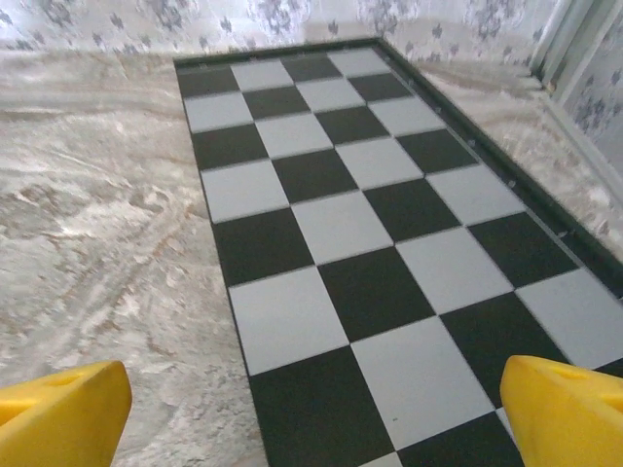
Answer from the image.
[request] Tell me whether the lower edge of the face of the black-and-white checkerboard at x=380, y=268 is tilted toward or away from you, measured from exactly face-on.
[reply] Toward
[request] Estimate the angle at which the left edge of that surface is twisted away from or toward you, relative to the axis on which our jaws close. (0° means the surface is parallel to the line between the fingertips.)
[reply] Toward by 3 degrees
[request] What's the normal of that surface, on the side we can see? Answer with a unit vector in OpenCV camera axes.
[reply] [0.04, -0.64, -0.77]
